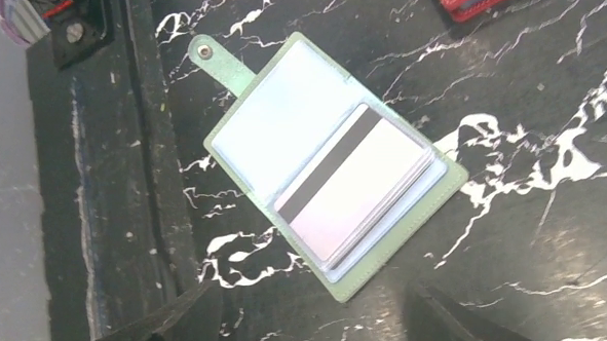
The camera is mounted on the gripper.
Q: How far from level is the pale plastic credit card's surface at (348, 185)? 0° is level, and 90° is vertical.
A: 2°
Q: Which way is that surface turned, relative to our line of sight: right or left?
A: left
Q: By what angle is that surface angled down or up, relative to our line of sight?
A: 18° up
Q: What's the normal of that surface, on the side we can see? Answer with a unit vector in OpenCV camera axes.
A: x=-0.46, y=-0.31, z=-0.83
